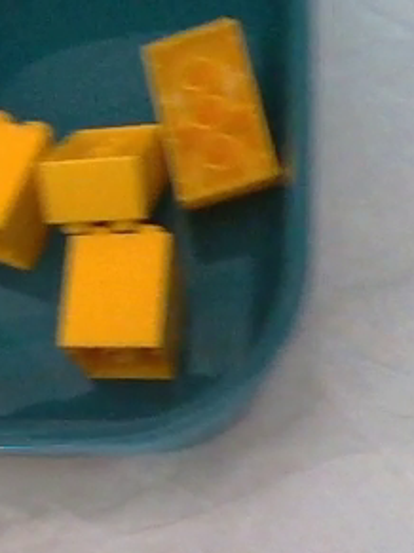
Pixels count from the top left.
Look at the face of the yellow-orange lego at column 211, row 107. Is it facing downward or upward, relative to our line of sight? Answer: Up.
